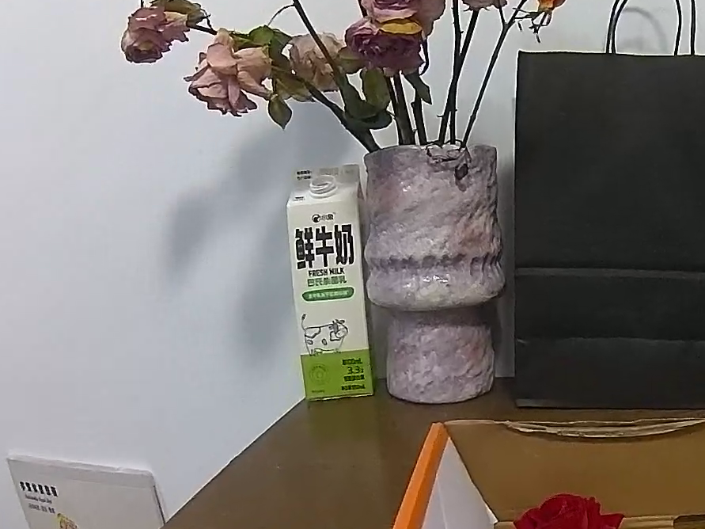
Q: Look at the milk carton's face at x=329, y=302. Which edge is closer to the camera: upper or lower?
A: the upper edge
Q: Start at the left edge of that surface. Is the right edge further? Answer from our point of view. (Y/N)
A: N
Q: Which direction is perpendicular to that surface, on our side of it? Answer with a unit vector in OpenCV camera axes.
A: x=-0.13, y=0.08, z=-0.99
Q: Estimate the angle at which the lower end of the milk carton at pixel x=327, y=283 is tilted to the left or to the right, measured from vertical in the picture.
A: 5 degrees to the right
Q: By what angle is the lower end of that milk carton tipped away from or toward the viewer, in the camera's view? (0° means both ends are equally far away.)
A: 5 degrees away from the viewer
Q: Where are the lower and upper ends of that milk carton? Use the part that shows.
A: x=341, y=398 and x=319, y=167
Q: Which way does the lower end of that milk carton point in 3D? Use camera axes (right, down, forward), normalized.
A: x=0.09, y=0.99, z=0.06
